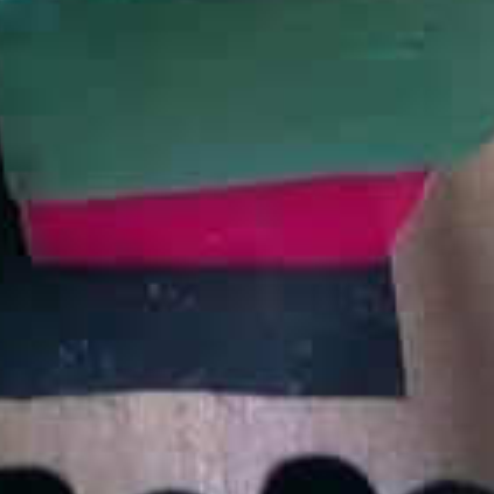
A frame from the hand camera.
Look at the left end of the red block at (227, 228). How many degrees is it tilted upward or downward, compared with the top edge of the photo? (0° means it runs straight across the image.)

Downward by 3°.

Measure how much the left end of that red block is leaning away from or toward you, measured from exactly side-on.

Away from me by 2°.

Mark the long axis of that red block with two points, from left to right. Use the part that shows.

(23, 237) and (437, 219)

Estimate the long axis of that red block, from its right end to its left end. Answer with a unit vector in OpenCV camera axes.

x=-1.00, y=0.05, z=0.01

